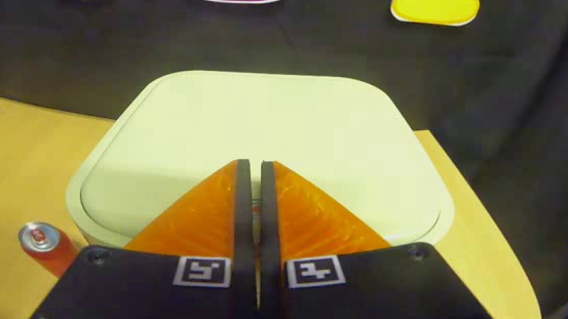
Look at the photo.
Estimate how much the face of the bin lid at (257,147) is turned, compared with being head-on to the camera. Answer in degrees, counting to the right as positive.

5

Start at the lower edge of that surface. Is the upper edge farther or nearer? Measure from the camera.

farther

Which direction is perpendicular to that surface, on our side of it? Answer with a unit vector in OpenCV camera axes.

x=0.09, y=-0.74, z=-0.67

